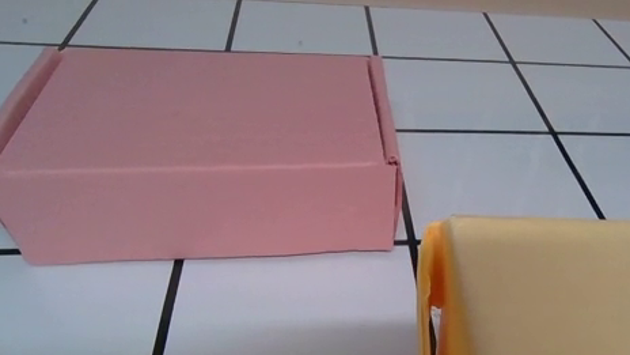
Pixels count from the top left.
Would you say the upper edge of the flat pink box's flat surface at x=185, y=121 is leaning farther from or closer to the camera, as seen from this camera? Farther.
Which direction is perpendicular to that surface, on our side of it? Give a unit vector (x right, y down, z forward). (-0.05, -0.83, -0.56)
